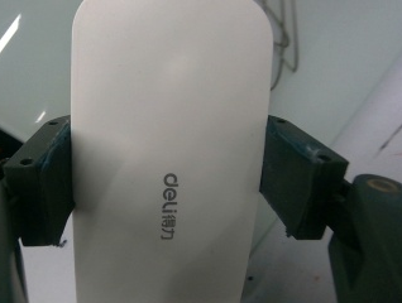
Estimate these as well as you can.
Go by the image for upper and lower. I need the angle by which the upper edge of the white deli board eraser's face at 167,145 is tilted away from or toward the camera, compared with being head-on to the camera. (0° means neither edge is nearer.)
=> Toward by 5 deg
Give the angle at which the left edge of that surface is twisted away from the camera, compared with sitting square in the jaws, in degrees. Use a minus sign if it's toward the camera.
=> -4
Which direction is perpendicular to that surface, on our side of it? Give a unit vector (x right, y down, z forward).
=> (0.25, 0.10, -0.96)
